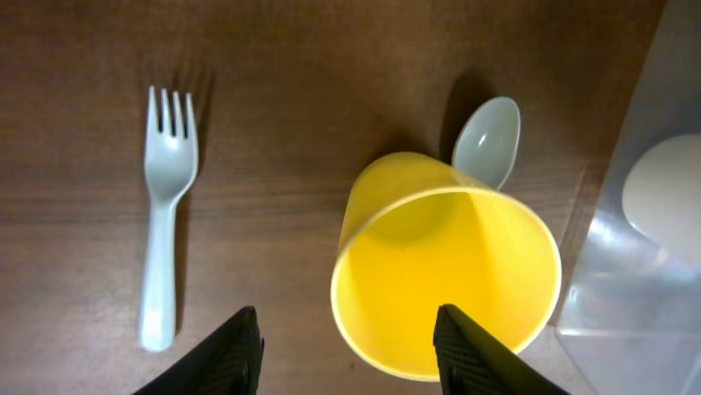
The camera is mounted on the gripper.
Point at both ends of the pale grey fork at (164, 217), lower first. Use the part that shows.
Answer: (151, 351) and (177, 91)
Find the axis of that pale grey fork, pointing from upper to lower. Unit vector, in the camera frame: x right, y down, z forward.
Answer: [-0.26, 0.91, 0.32]
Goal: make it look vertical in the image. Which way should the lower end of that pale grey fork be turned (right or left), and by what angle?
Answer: Turn it 6 degrees right
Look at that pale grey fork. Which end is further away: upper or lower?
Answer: Lower
